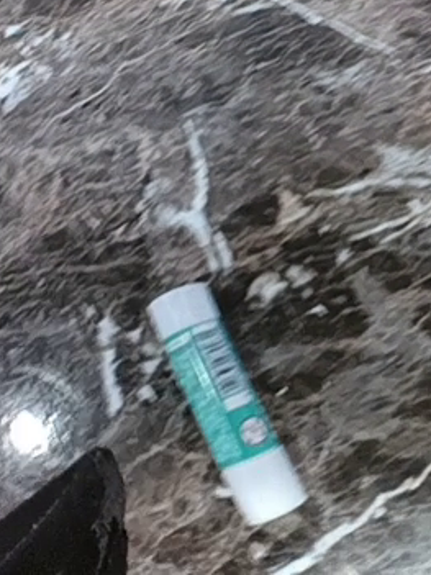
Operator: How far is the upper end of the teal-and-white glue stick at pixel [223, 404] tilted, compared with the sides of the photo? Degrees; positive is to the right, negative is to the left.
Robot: -25
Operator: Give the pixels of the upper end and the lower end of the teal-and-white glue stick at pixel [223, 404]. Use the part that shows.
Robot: [173, 289] and [280, 515]
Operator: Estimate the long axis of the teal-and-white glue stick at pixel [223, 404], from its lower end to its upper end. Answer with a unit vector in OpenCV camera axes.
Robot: (-0.39, -0.90, 0.19)
